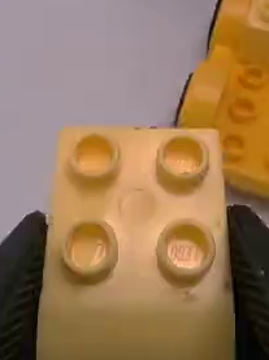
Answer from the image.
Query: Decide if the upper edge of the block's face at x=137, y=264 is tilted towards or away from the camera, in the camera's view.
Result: away from the camera
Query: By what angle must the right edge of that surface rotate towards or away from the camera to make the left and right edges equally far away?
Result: turn it towards the camera by 1 deg
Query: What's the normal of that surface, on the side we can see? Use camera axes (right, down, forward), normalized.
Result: x=0.01, y=-0.30, z=-0.95
